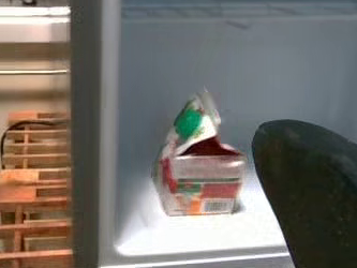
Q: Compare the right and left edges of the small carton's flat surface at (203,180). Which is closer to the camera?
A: The left edge
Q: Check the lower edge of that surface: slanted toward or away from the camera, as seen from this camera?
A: Away from the camera
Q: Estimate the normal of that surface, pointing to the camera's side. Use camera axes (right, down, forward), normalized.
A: x=0.23, y=0.51, z=-0.83
